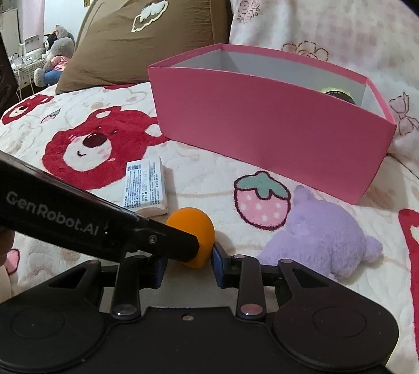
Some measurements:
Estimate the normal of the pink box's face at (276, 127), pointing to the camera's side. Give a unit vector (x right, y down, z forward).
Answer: x=-0.50, y=0.64, z=-0.58
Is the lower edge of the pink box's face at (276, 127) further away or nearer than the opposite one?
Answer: further away
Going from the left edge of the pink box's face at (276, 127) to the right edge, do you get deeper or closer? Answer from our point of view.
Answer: closer
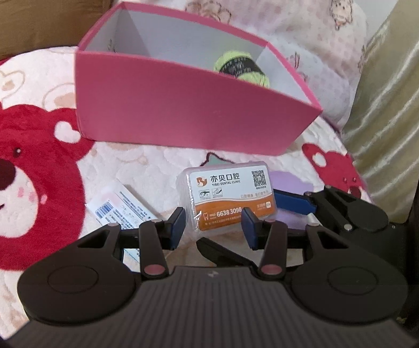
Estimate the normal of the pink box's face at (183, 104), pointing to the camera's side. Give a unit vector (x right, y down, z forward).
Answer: x=0.17, y=0.88, z=-0.45
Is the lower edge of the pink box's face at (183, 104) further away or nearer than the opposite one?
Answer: further away
